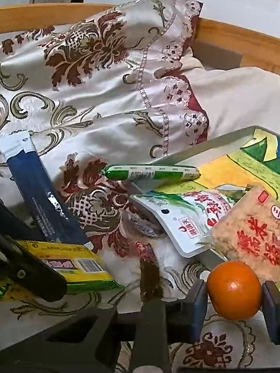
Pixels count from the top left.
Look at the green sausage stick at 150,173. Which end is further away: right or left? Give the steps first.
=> Ends: left 101,172; right 200,174
Axis, right to left (right, down, forward): x=-0.82, y=0.02, z=-0.58
Result: The right end
